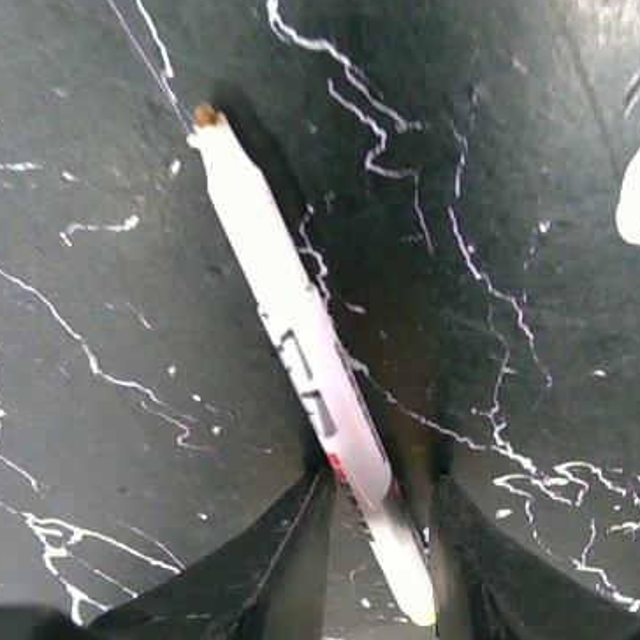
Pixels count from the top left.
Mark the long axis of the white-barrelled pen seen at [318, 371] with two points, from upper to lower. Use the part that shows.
[197, 106] and [433, 623]
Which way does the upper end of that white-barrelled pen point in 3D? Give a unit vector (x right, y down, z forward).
x=-0.34, y=-0.79, z=-0.51
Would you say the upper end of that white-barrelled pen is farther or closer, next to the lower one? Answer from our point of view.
closer
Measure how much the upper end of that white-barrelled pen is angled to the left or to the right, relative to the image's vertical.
to the left by 25 deg
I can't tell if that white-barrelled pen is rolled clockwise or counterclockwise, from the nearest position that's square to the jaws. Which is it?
counterclockwise
